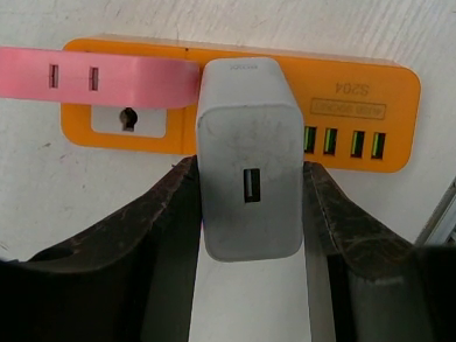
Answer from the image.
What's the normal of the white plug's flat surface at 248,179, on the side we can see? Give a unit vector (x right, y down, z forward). (0.01, 0.39, -0.92)
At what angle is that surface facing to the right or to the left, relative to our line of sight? 3° to the right
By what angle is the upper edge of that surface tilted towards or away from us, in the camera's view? 24° towards us
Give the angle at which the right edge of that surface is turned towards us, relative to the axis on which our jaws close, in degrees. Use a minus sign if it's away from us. -6
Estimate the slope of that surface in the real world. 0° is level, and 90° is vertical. 6°
